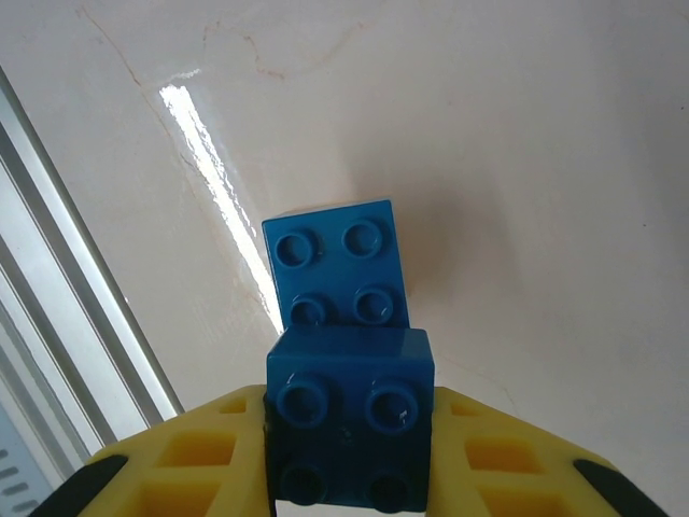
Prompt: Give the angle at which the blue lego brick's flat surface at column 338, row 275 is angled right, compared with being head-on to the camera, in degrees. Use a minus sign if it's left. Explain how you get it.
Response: Normal (right, down, forward): (-0.18, 0.05, -0.98)
Result: -11

